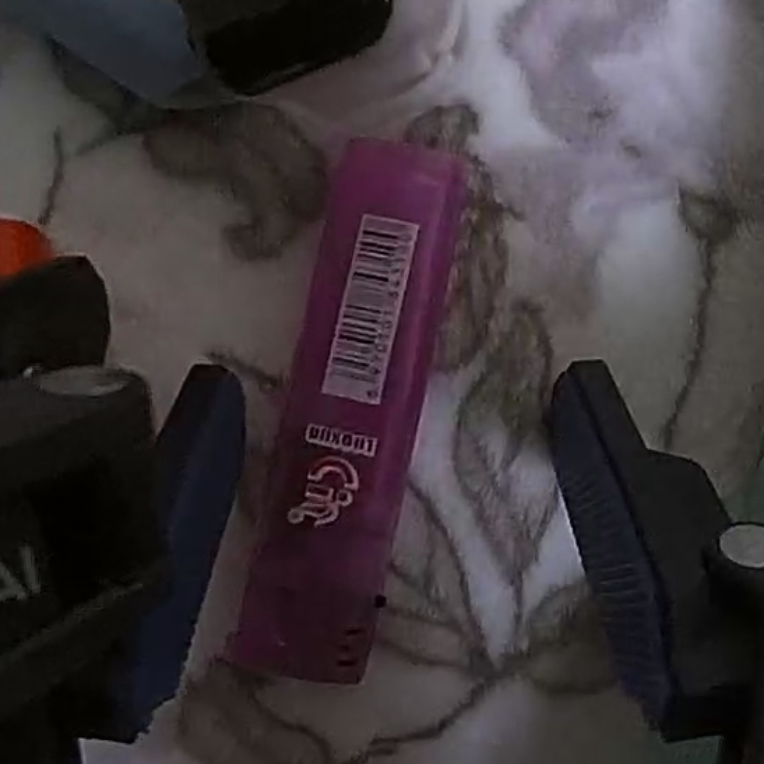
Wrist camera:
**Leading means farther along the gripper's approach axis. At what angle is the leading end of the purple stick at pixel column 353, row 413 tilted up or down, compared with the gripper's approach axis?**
59 degrees up.

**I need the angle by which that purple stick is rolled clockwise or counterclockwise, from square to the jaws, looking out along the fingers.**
12 degrees clockwise.

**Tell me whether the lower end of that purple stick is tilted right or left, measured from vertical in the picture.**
Left.

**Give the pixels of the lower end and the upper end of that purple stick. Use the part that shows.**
column 302, row 683 and column 404, row 141

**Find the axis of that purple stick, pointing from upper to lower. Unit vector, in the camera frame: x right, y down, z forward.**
(-0.18, 0.98, -0.03)

